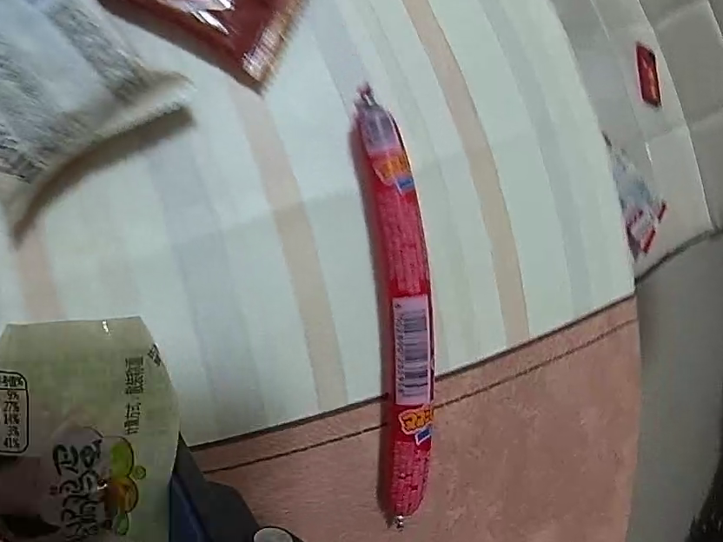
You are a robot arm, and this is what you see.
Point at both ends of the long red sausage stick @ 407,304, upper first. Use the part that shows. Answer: 368,85 and 404,526
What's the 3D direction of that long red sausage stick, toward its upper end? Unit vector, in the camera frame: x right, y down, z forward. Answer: (-0.13, -0.99, -0.10)
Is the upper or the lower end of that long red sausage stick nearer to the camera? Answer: the upper end
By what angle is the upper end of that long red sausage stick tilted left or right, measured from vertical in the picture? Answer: 5° left
